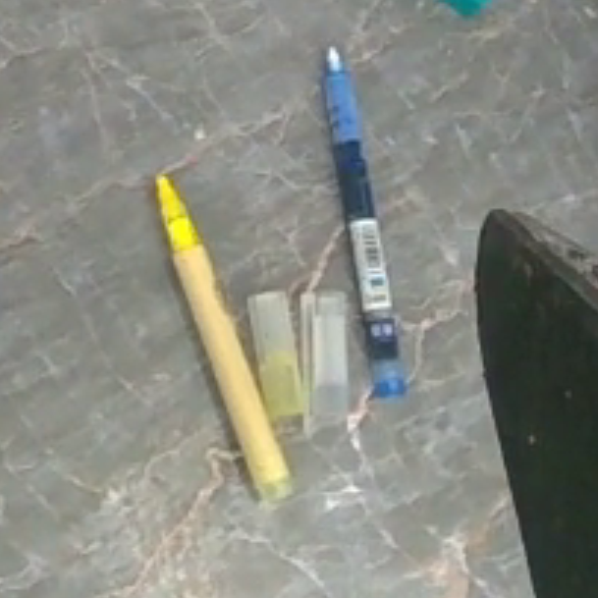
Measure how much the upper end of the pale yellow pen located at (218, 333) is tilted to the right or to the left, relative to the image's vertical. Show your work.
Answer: Ends: upper (159, 175); lower (280, 499)
Result: Left by 20°
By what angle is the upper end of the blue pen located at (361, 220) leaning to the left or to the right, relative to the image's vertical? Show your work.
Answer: Ends: upper (330, 48); lower (392, 397)
Result: Left by 10°
